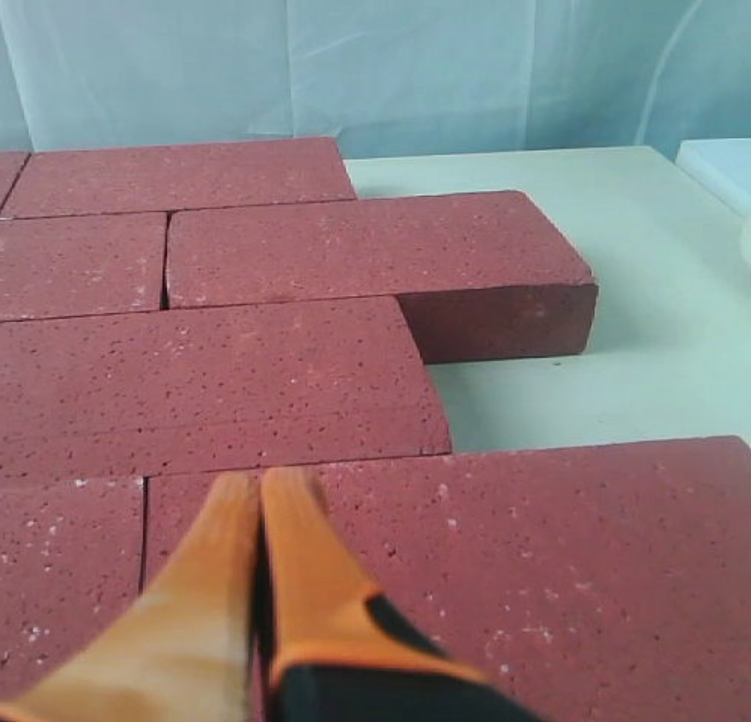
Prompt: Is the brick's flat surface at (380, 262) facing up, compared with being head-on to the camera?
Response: Yes.

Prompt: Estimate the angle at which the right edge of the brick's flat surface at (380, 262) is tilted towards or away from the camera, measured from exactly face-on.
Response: 5 deg away.

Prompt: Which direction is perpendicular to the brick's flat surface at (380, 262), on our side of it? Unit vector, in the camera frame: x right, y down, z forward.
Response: x=0.05, y=-0.79, z=-0.61

